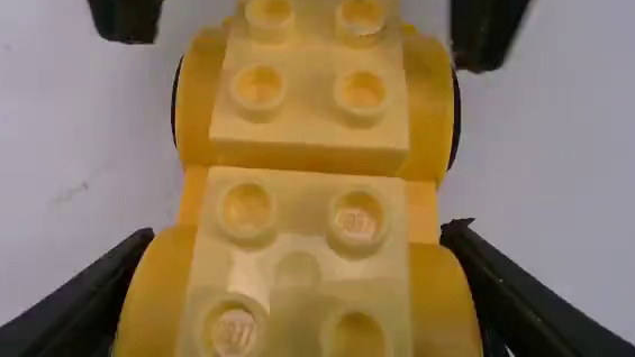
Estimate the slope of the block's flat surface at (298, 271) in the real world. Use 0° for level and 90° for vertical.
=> 1°
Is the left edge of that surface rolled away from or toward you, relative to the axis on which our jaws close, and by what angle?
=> 0°
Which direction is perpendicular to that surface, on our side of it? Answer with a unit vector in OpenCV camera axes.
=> x=0.03, y=-0.31, z=-0.95
